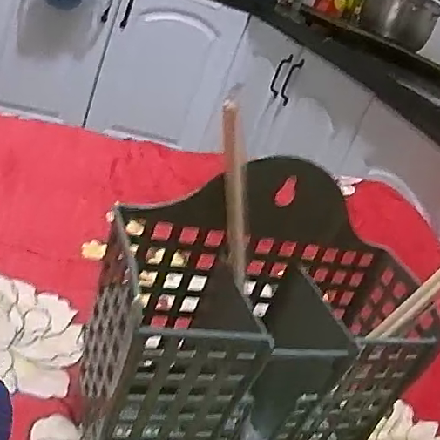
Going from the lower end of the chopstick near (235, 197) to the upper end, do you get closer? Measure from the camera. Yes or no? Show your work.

Ends: upper (231, 99); lower (239, 295)
Axis, lower to upper (right, down, forward): (-0.05, -0.96, -0.28)
Result: Yes

